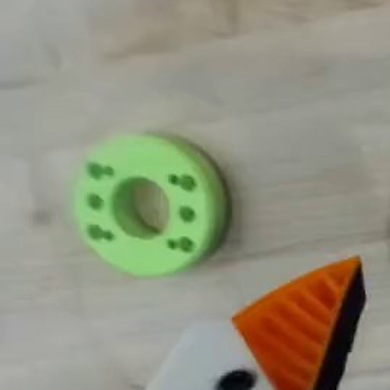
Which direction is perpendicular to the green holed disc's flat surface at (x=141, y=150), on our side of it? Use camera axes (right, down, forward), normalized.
[-0.52, 0.11, -0.85]

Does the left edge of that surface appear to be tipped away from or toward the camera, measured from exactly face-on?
Away.

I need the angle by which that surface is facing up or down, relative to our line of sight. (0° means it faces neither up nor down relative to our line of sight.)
3 degrees down.

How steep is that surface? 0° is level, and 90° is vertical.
1 degree.

